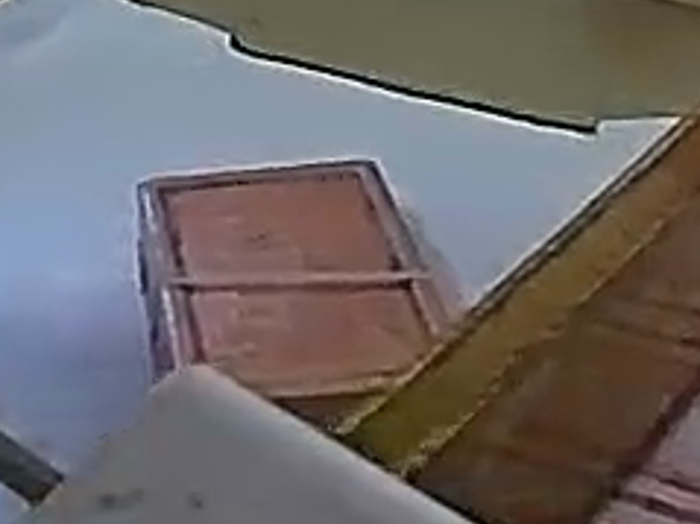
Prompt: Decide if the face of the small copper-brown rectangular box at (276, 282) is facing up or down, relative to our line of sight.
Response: Up

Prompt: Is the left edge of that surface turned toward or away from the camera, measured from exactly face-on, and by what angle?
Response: Away by 2°

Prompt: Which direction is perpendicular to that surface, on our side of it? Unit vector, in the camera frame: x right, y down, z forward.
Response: (0.00, -0.87, -0.48)

